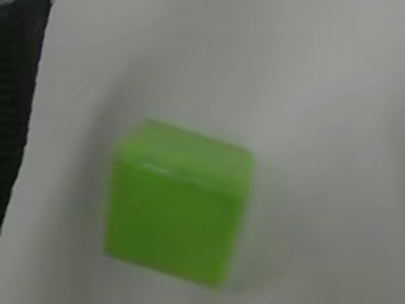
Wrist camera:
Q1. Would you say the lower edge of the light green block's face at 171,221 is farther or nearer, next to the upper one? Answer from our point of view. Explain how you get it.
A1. Normal (right, down, forward): x=-0.13, y=0.54, z=-0.83
Result: farther

